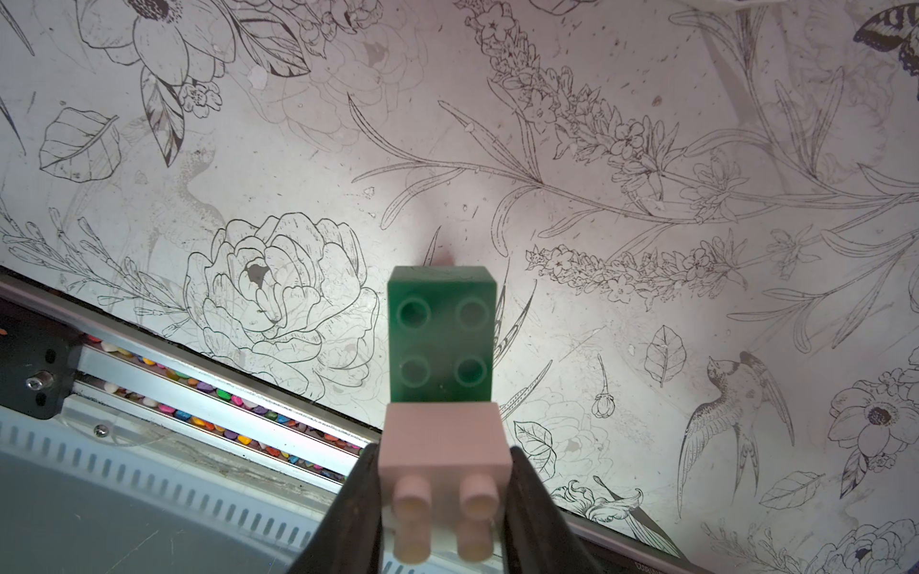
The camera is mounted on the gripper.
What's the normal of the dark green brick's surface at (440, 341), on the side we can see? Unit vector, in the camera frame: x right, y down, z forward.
(0.11, 0.20, -0.98)
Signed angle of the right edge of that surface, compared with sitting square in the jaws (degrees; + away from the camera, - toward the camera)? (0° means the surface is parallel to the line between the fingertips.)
4
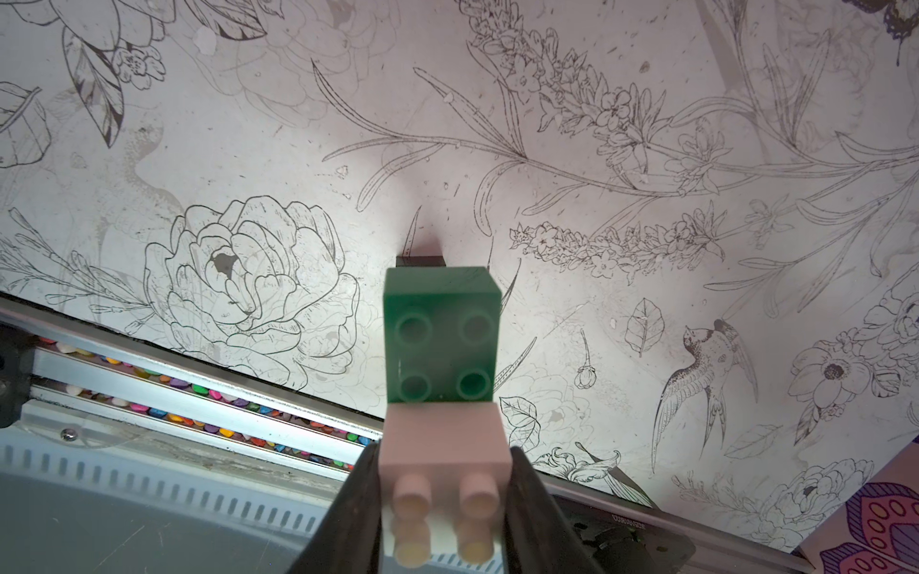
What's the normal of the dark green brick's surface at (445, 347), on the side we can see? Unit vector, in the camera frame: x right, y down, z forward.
(0.13, 0.33, -0.94)
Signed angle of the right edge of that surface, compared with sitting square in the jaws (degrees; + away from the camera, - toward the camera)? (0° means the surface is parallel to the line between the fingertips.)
5
